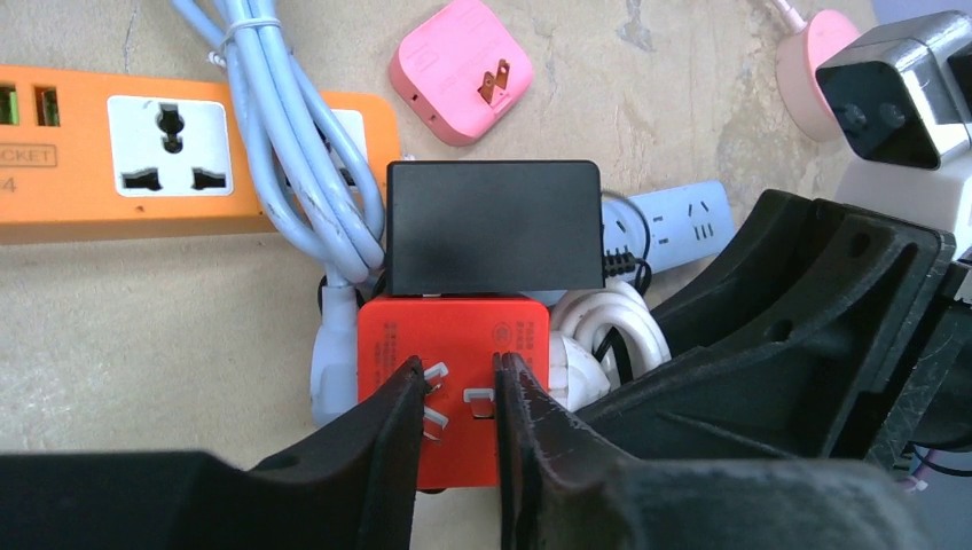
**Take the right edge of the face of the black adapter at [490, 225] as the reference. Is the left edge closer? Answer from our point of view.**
Yes

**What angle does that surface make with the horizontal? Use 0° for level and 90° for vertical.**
20°

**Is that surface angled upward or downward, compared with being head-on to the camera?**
Upward

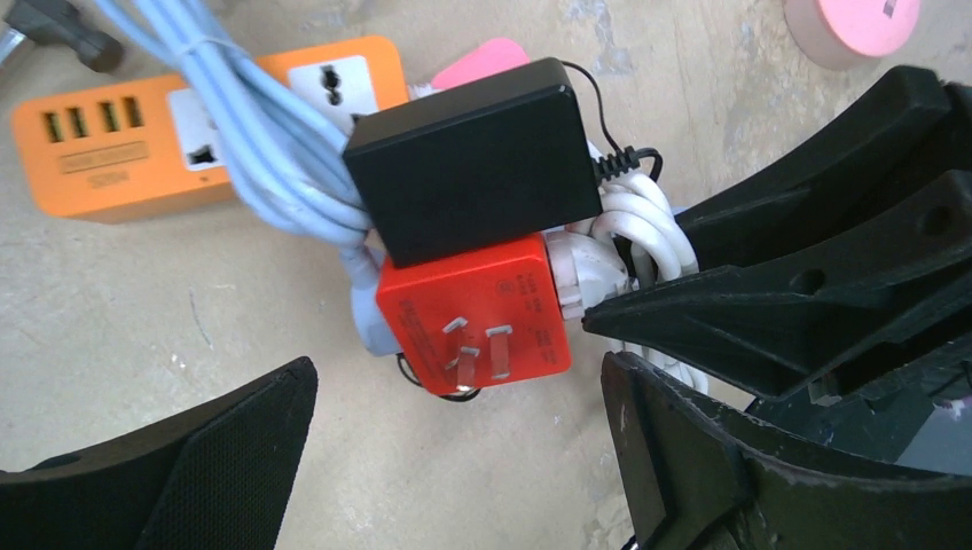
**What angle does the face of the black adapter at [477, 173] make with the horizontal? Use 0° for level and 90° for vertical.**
41°

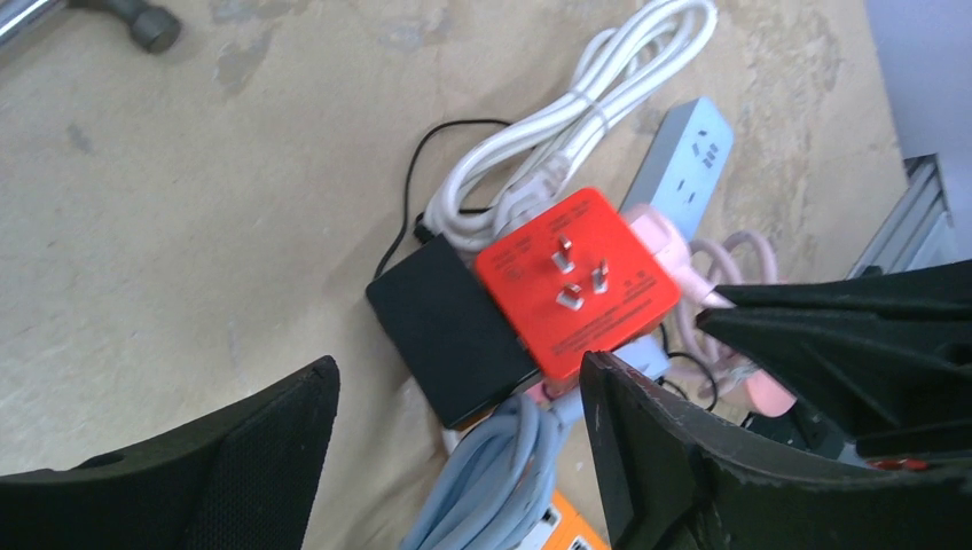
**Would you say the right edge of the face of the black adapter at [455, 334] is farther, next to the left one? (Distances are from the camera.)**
No

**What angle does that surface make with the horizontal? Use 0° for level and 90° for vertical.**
43°

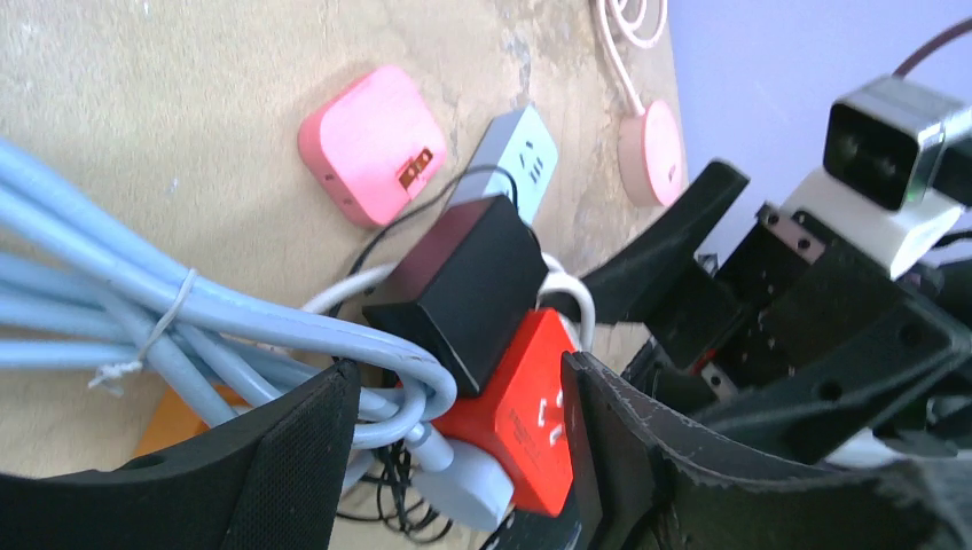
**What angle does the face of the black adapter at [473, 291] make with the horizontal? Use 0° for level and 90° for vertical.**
11°

